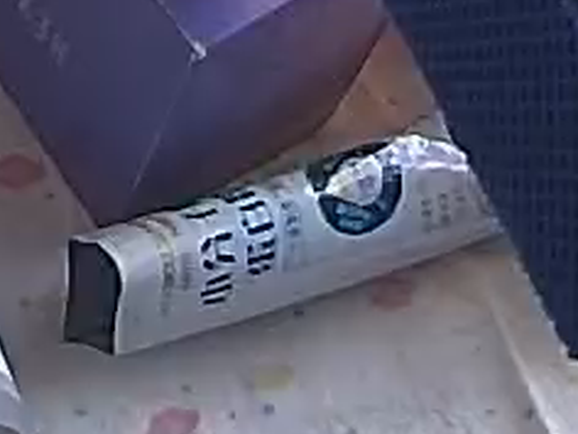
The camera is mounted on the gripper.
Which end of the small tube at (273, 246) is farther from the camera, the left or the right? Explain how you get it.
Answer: Ends: left (60, 310); right (482, 169)
Axis, right to left (right, down, forward): [-0.82, 0.25, -0.52]
Result: right
